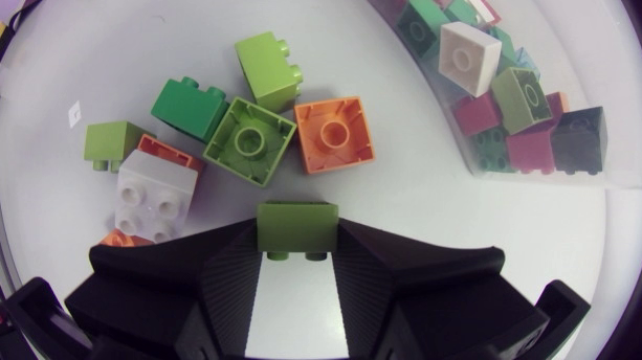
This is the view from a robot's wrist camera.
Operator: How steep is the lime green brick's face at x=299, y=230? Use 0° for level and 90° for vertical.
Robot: 6 deg
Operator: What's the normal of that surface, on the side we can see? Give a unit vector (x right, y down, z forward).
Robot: (0.14, 0.05, -0.99)
